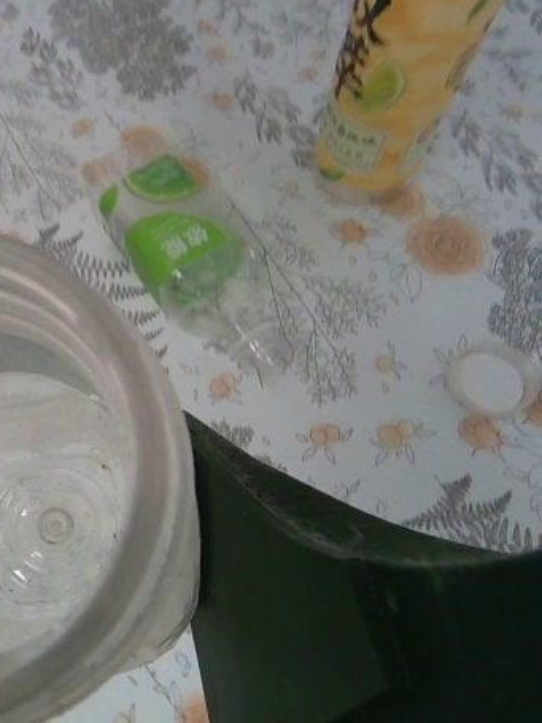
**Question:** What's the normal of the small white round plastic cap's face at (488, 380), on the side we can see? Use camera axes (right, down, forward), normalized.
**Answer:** [0.11, -0.35, -0.93]

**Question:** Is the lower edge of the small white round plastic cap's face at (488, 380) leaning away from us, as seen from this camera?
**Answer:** no

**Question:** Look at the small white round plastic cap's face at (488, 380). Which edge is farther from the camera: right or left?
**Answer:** right

